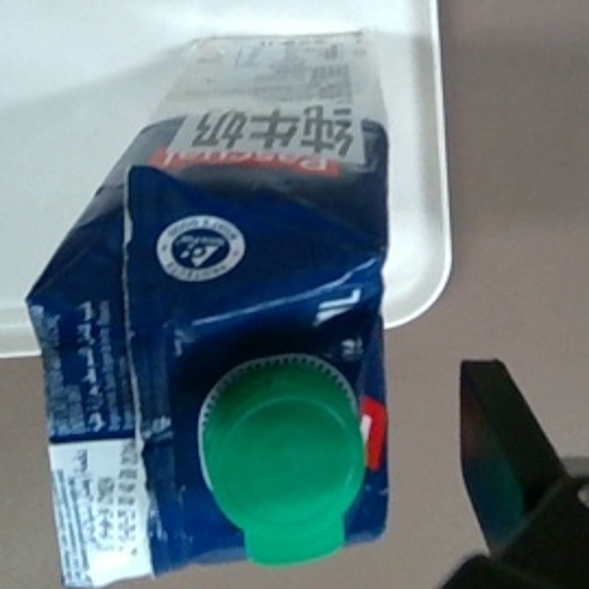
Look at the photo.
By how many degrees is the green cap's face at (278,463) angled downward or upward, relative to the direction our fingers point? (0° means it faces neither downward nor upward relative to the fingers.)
Up by 5 degrees.
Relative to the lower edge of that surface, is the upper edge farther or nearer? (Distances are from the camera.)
Nearer.
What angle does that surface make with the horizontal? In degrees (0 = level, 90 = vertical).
14 degrees.
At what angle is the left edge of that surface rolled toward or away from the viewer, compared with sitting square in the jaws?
0 degrees.
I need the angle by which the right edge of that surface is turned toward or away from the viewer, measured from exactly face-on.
Away by 1 degree.
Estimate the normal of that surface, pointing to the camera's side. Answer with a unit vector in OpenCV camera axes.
(0.03, 0.29, -0.96)
